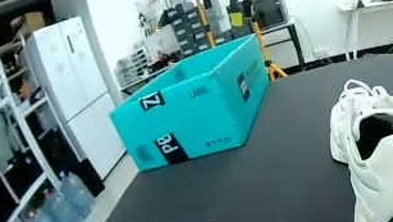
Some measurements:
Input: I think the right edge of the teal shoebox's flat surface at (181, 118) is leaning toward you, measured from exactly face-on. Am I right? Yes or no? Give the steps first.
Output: Normal (right, down, forward): x=-0.33, y=0.44, z=-0.84
Result: yes
